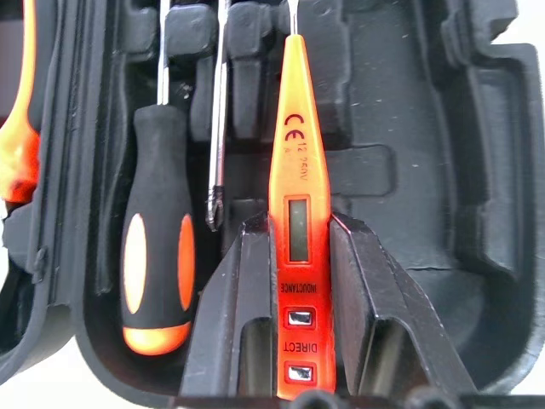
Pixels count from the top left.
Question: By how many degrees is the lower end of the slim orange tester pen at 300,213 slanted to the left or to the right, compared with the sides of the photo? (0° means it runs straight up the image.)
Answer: 2° to the right.

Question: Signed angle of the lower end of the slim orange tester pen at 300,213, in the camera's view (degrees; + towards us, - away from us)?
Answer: 5

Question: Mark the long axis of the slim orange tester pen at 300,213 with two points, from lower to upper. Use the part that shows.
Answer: 306,398 and 294,33

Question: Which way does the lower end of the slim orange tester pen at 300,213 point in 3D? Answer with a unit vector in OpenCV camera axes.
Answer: (0.02, 0.99, -0.10)

